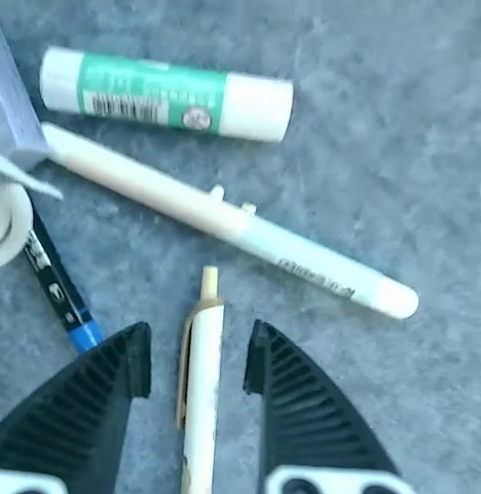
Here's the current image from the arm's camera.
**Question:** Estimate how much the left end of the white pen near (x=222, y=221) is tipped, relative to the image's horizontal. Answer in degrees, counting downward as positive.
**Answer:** -25

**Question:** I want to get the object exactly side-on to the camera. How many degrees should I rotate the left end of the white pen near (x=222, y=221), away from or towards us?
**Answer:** turn it 1° away from us

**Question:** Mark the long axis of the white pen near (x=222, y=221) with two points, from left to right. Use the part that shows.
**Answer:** (x=39, y=135) and (x=415, y=310)

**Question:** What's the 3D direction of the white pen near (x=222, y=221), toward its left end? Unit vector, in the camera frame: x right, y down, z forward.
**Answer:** (-0.90, -0.42, -0.08)

